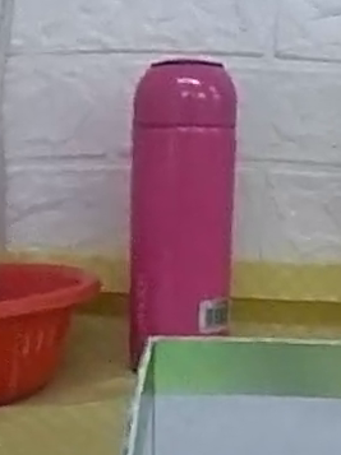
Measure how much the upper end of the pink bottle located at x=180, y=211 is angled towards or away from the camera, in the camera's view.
Towards the camera by 3°
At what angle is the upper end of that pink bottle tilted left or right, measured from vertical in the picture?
0°
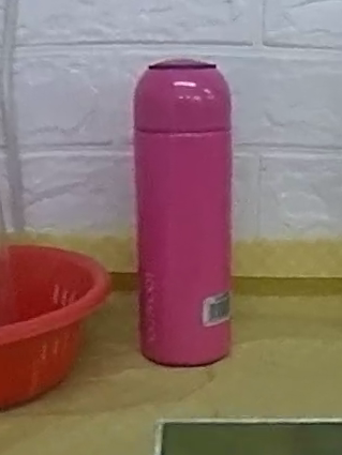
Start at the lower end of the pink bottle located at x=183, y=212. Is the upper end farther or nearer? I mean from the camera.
Nearer
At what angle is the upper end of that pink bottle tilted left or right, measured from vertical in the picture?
Left by 3°
